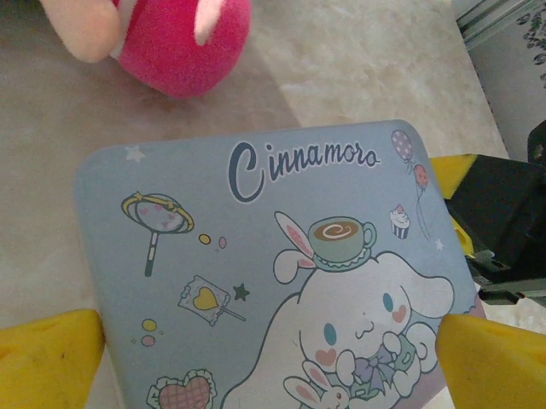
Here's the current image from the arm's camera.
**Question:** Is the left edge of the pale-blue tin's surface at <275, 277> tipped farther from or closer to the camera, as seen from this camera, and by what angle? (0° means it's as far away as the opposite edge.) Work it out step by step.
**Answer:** Normal (right, down, forward): (0.52, -0.23, -0.82)
Result: closer to the camera by 32 degrees

